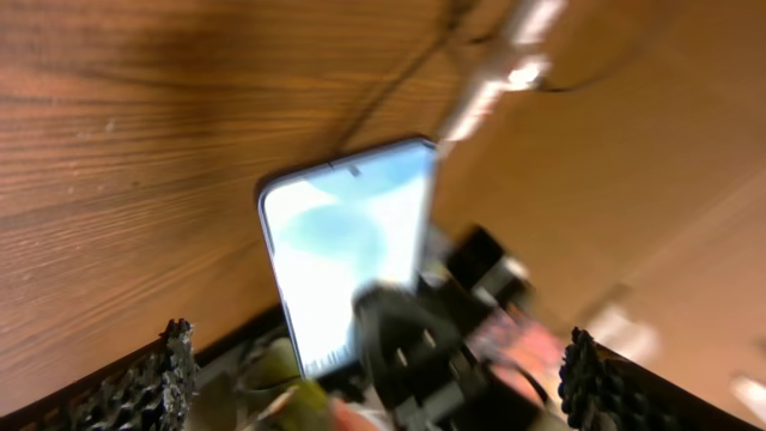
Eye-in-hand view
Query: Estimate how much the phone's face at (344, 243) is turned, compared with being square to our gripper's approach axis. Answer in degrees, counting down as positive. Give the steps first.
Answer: Normal (right, down, forward): x=0.45, y=0.60, z=-0.66
Fingers: x=0.01, y=-0.44, z=0.90
Result: 16
